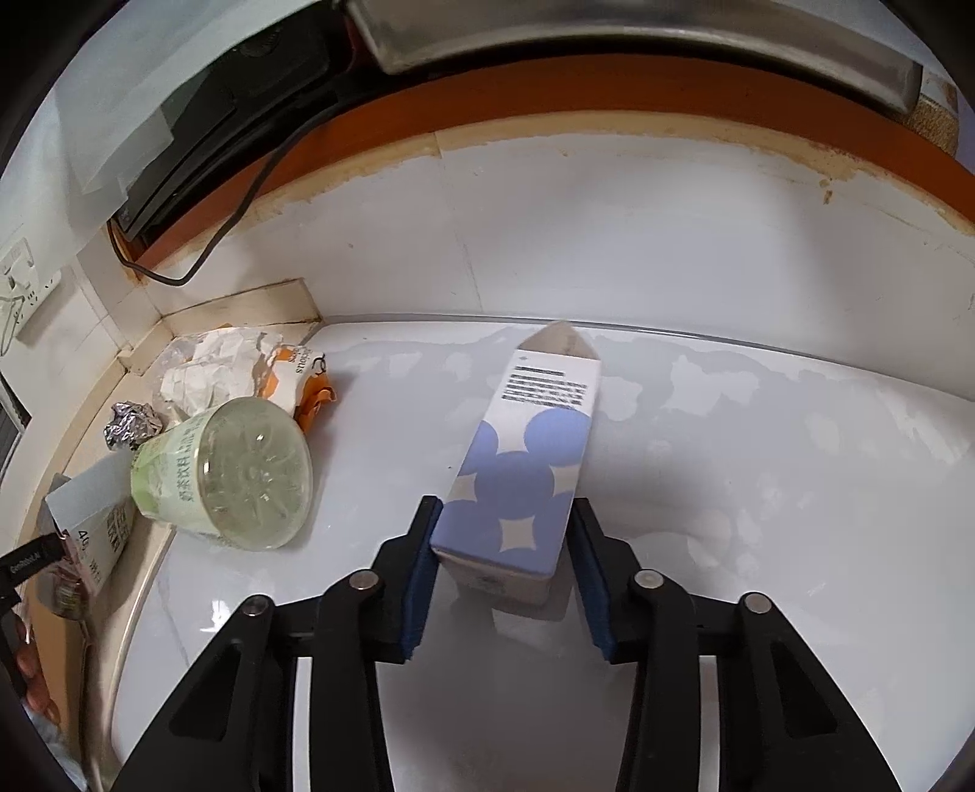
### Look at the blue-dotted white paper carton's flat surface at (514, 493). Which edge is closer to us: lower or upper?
the lower edge

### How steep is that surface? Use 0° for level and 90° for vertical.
7 deg

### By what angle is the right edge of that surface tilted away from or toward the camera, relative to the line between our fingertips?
toward the camera by 4 deg

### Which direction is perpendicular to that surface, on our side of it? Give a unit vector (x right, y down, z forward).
x=-0.09, y=-0.67, z=-0.74

